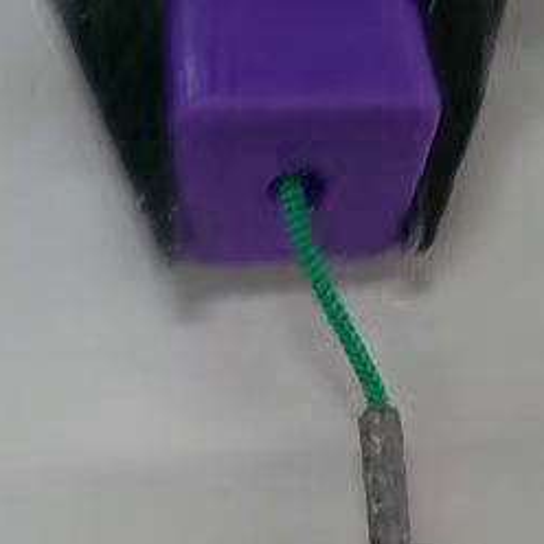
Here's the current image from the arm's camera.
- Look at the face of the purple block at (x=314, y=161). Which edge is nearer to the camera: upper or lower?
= The upper edge
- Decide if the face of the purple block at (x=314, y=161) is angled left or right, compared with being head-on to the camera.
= Right
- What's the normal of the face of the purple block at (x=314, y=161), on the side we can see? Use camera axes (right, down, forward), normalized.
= [0.11, 0.79, -0.61]
